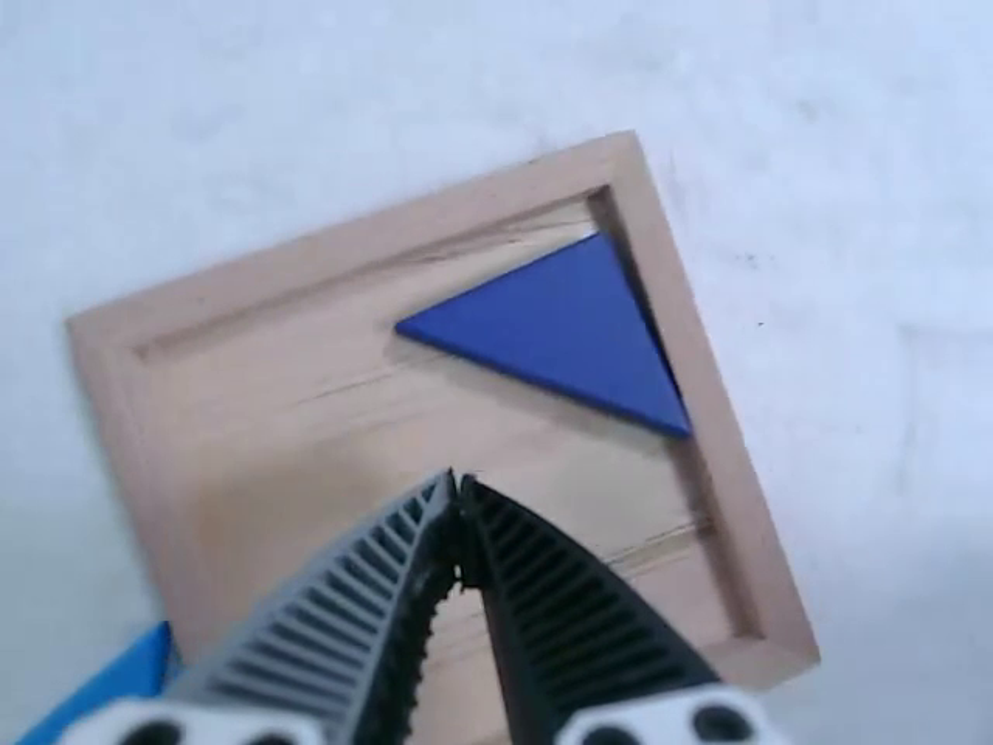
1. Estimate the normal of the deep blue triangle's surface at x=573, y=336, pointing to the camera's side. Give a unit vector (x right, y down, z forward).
(0.03, 0.02, -1.00)
